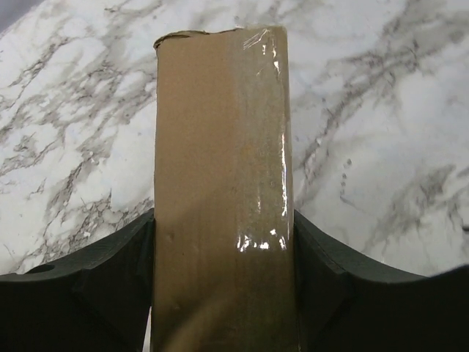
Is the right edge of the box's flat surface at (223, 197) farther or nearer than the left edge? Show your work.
Normal (right, down, forward): x=-0.11, y=-0.17, z=-0.98
Result: nearer
